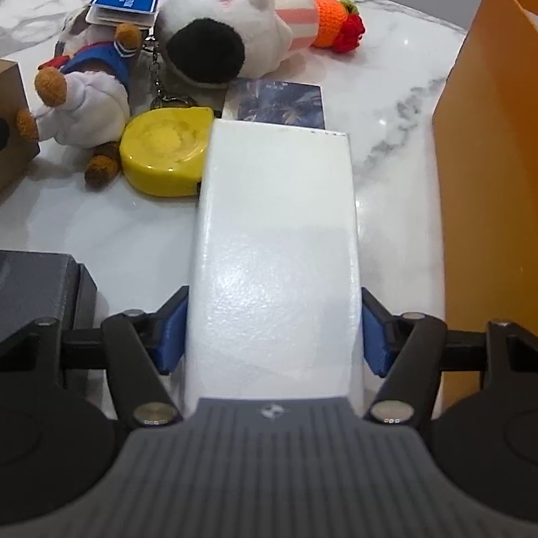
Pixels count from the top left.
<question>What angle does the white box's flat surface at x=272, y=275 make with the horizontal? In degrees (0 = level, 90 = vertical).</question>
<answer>10°.</answer>
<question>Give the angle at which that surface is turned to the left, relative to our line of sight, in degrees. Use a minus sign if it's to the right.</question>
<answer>-6</answer>
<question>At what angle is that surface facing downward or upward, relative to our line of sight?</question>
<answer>Up by 17°.</answer>
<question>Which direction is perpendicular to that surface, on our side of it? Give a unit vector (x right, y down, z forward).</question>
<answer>(0.09, -0.31, -0.95)</answer>
